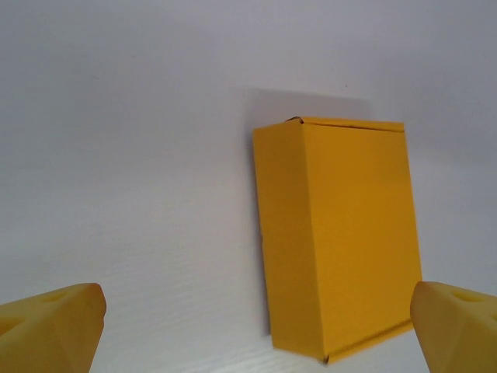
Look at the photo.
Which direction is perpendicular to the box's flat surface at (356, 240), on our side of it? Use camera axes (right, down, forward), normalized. x=0.47, y=-0.10, z=-0.88
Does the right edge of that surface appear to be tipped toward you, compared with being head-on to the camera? No.
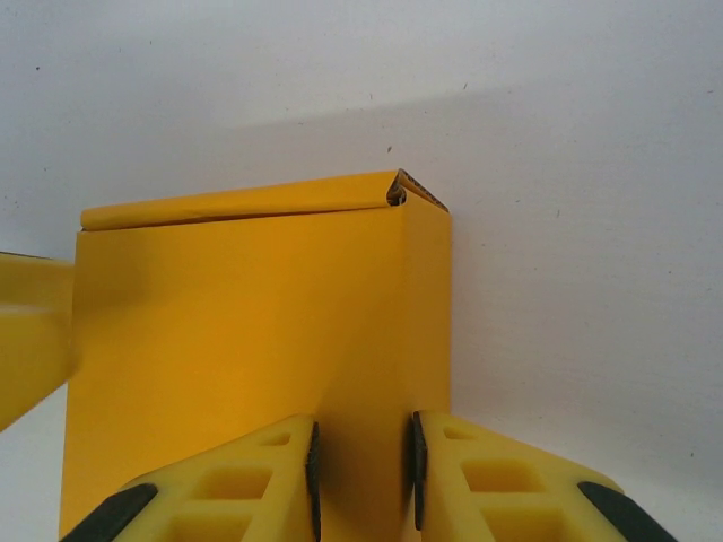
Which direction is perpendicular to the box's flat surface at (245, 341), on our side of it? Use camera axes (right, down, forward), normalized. x=-0.41, y=-0.07, z=-0.91
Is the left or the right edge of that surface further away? Left.
